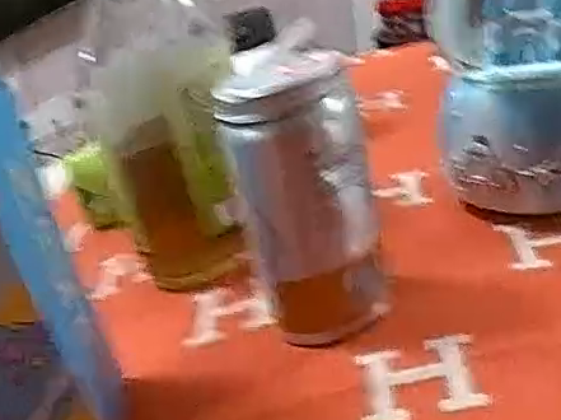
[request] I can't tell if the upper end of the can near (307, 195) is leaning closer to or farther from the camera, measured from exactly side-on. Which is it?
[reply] closer
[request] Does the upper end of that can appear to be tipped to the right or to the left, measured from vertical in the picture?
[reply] left
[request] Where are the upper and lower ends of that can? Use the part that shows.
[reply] (279, 52) and (341, 339)
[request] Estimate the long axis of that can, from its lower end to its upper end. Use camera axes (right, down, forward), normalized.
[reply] x=-0.27, y=-0.91, z=-0.32
